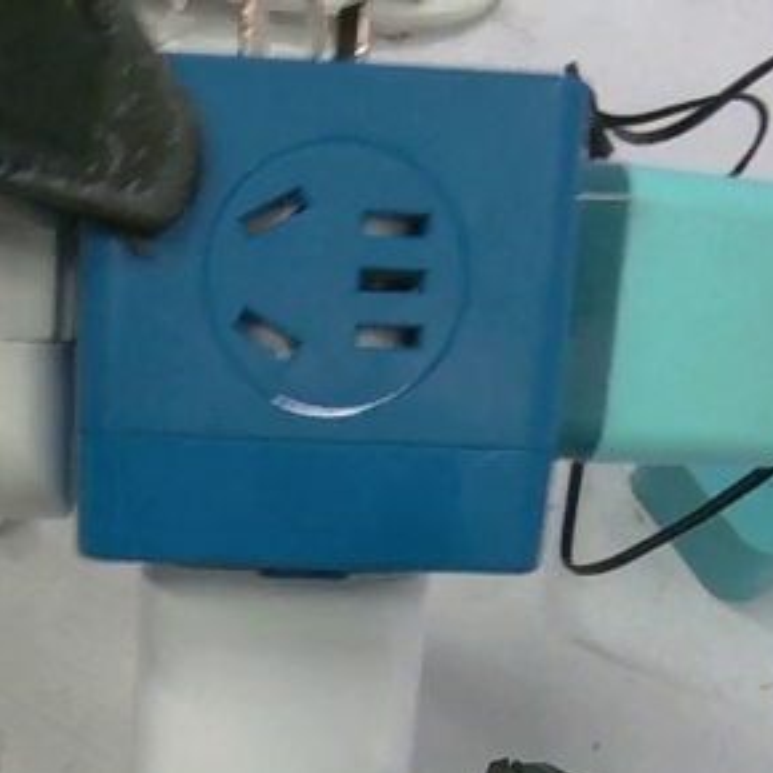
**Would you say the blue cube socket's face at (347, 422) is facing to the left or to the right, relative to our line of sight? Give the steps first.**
Normal (right, down, forward): x=0.22, y=0.02, z=-0.98
Result: To the right.

